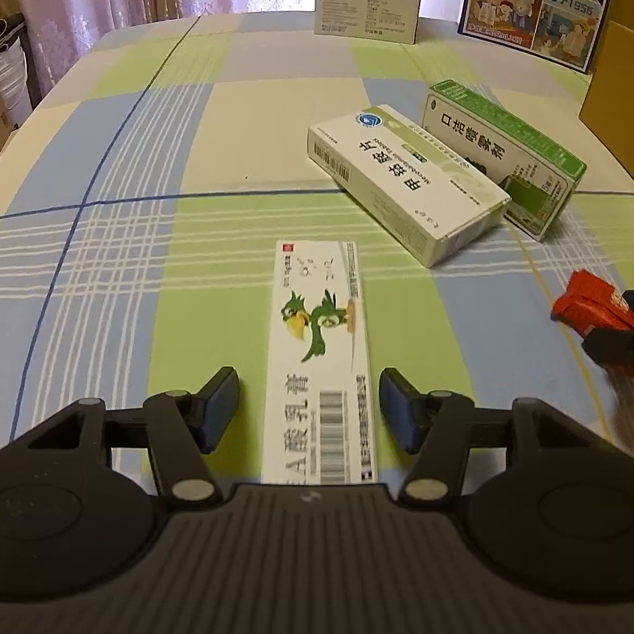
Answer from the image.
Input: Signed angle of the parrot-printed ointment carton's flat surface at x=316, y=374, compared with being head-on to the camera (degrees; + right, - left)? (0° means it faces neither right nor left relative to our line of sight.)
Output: 2
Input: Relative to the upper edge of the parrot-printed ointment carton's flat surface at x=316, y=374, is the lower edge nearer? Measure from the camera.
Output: Yes.
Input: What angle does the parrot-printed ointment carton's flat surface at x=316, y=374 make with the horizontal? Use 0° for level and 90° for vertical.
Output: 1 degree.
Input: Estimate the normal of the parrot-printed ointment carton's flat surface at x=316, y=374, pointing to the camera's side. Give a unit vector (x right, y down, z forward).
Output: (0.03, -0.54, -0.84)
